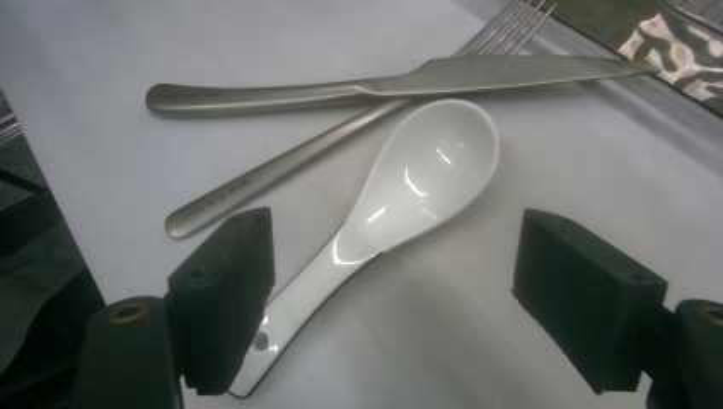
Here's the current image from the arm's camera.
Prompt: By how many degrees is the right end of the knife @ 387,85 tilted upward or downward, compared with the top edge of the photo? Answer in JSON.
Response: {"direction": "up", "degrees": 6}

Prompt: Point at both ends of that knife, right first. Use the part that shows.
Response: 659,57 and 149,112

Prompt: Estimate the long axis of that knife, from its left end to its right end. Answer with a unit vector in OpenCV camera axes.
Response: x=0.99, y=-0.08, z=-0.08

